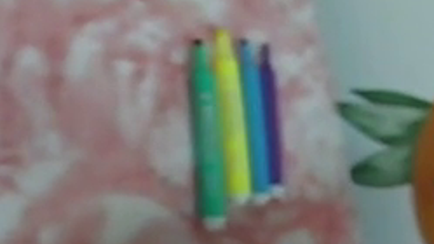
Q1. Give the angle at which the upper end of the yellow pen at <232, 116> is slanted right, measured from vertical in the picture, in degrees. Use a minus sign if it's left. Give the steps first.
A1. Ends: upper <220, 30>; lower <242, 202>
Result: -7

